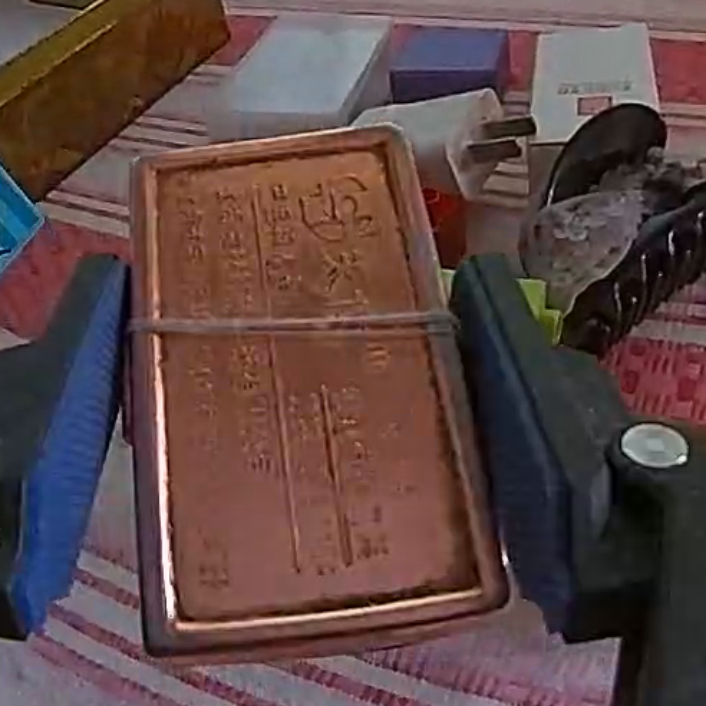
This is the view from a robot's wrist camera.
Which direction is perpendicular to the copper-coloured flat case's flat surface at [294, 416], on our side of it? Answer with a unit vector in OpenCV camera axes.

[0.00, -0.43, -0.90]

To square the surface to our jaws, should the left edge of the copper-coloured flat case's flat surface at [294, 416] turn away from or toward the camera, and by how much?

turn it toward the camera by 4°

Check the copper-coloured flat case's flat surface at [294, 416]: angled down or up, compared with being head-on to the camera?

up

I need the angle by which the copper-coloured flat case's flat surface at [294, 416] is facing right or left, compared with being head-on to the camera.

left by 3°

